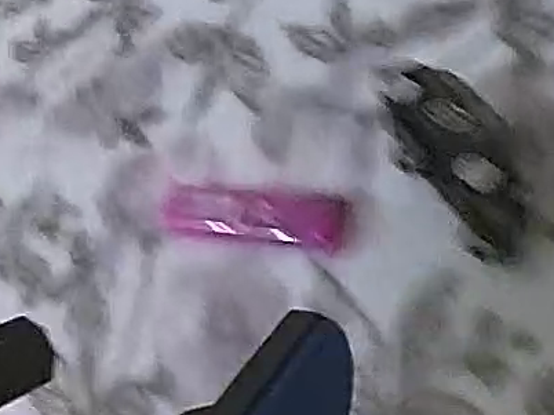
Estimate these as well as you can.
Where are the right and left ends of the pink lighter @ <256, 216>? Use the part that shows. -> <351, 224> and <161, 207>
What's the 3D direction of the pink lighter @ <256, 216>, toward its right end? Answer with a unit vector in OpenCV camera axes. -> x=0.79, y=0.05, z=-0.61
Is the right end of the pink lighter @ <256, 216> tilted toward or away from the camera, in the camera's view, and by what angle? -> 39 degrees toward the camera
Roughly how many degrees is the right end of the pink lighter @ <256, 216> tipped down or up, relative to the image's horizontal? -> 5 degrees down
